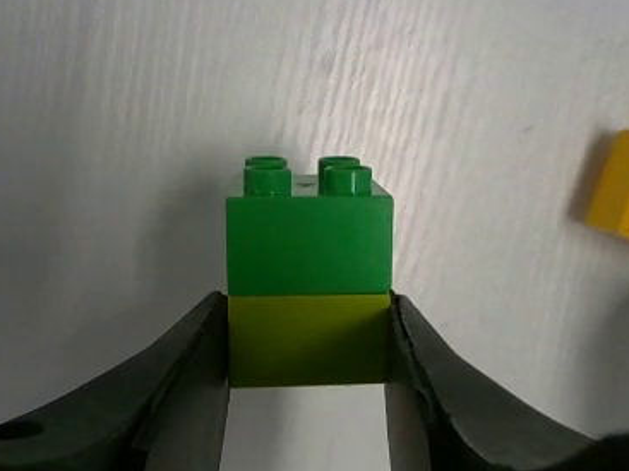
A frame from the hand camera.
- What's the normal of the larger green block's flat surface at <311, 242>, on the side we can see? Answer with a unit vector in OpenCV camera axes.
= (0.07, 0.20, -0.98)
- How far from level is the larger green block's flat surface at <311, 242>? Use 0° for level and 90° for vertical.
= 7 degrees
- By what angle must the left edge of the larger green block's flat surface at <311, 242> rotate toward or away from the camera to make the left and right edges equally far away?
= turn it away from the camera by 4 degrees
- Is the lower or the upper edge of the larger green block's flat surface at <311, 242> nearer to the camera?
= upper
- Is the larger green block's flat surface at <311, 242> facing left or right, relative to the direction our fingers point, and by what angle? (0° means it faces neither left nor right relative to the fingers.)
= right by 8 degrees
